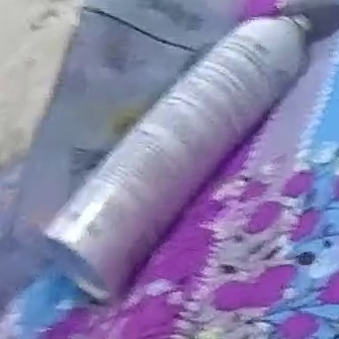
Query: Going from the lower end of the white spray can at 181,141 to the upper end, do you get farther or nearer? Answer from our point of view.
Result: Farther.
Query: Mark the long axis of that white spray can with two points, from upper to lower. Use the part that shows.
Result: 302,15 and 74,280
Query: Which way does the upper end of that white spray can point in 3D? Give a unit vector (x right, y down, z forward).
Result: [0.61, -0.68, 0.42]
